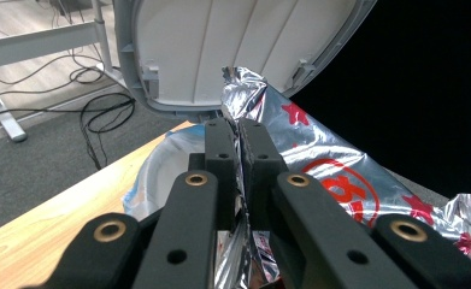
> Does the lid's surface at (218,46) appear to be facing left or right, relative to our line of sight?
right
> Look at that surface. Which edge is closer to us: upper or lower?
upper
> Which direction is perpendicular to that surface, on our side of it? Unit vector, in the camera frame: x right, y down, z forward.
x=0.27, y=0.87, z=-0.42
